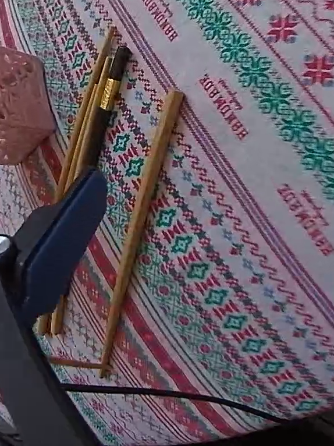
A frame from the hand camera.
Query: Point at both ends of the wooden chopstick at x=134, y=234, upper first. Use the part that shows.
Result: x=176, y=89 and x=101, y=376
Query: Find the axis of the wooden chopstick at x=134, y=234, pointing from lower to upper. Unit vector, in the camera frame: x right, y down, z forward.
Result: (0.26, -0.86, -0.43)
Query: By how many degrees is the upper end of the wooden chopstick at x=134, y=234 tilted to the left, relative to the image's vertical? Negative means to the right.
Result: -15
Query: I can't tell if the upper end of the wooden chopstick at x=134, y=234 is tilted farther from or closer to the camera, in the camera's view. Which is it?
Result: Closer.
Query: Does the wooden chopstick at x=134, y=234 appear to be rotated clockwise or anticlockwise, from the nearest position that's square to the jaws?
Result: Clockwise.
